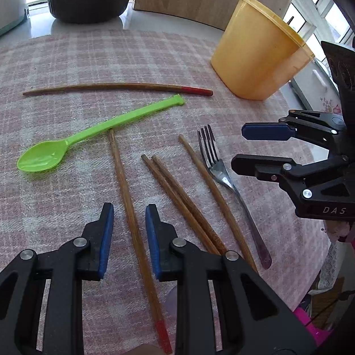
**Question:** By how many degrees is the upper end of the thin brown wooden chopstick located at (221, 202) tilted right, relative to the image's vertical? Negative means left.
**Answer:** -28

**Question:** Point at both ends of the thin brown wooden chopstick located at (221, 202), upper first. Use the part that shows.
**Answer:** (179, 134) and (254, 273)

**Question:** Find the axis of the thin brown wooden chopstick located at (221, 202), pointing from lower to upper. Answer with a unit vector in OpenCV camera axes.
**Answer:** (-0.53, -0.85, 0.04)

